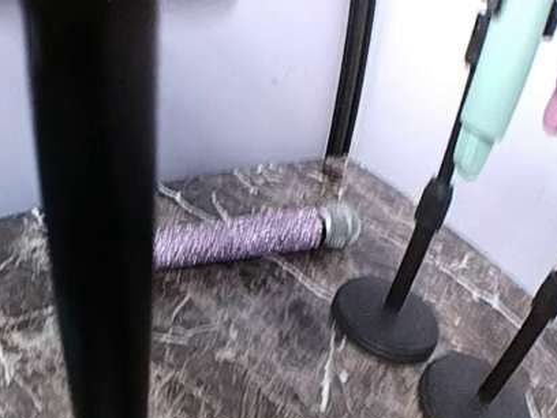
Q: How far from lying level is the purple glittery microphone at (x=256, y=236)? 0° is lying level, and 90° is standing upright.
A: 3 deg
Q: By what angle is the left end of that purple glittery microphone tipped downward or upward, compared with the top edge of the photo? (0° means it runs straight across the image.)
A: 8 deg downward
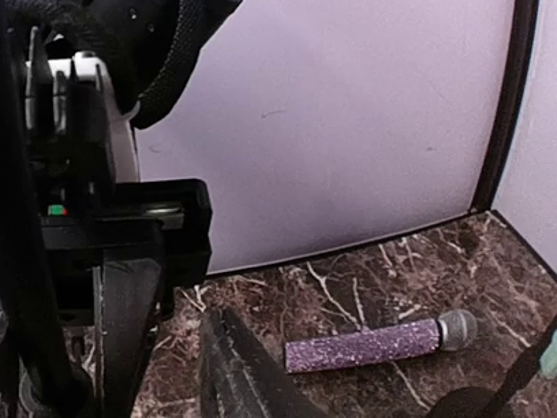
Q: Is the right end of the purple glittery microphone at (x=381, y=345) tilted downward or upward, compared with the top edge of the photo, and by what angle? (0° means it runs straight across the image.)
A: 9 deg upward
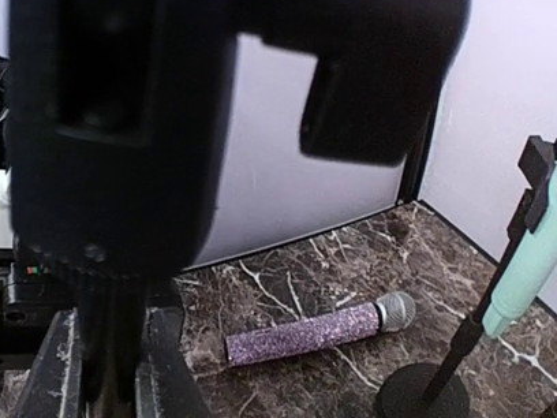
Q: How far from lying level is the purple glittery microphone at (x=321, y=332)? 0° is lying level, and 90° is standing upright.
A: 4 deg
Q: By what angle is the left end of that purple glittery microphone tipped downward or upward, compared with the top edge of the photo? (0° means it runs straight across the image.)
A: 14 deg downward
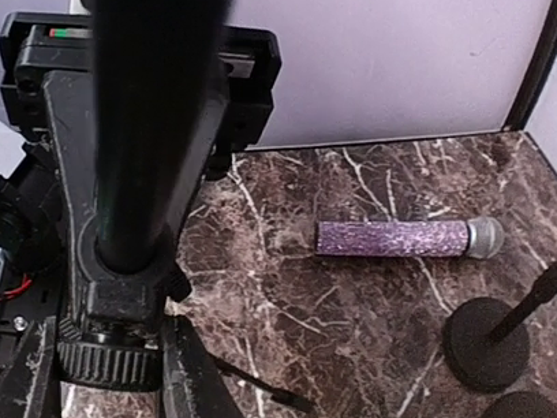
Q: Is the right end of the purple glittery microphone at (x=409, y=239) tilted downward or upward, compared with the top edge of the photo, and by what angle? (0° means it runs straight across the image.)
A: 0 deg
